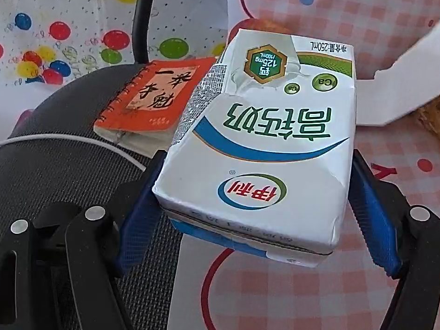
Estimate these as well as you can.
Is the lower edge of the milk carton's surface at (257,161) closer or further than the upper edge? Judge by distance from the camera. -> closer
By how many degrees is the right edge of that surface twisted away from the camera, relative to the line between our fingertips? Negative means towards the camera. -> -2
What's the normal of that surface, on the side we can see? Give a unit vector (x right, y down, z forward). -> x=-0.11, y=-0.59, z=-0.80
